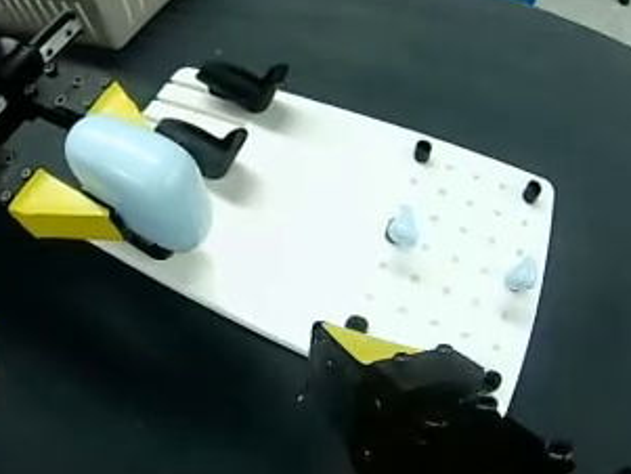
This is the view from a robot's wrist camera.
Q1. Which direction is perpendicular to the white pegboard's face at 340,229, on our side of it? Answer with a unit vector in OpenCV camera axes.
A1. [0.02, -0.45, -0.89]

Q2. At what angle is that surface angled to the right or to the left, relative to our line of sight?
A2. 4° to the right.

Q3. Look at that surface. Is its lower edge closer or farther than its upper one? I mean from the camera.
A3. Closer.

